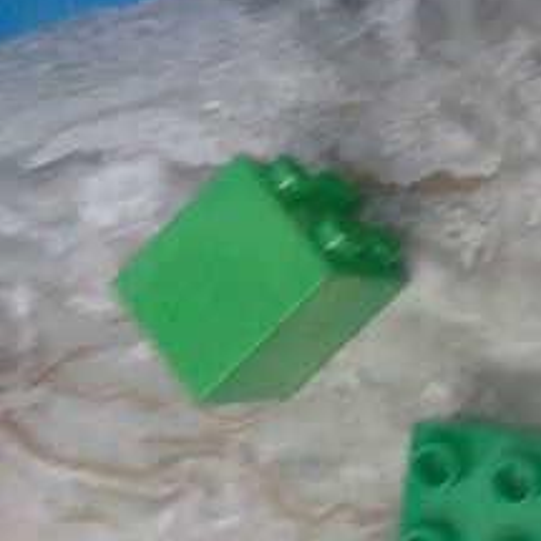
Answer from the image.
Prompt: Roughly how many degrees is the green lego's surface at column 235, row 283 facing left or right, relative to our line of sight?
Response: 35° left

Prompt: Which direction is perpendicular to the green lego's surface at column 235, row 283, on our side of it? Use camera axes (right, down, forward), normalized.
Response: [-0.55, -0.08, -0.83]

